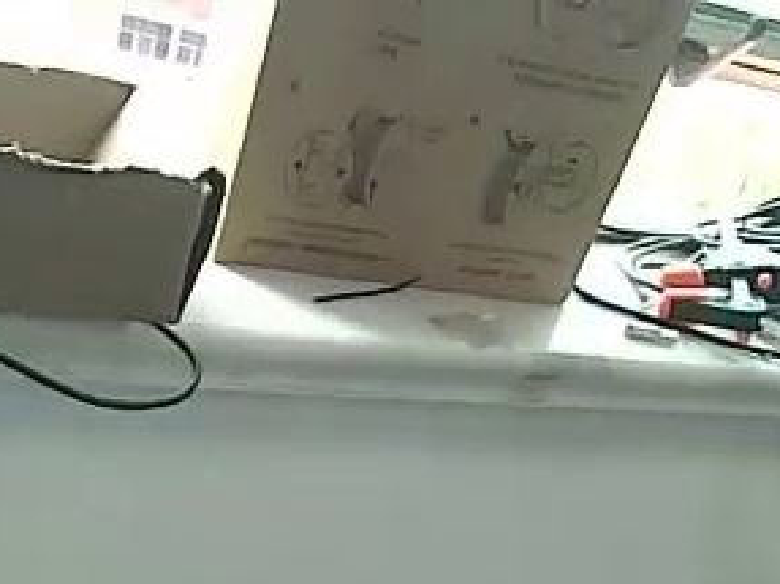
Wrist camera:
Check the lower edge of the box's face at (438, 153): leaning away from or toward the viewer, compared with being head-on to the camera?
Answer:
Away from the viewer
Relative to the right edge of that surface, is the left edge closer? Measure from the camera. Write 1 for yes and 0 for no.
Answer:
1
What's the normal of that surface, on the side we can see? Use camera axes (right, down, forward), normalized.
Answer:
x=0.37, y=0.43, z=-0.82
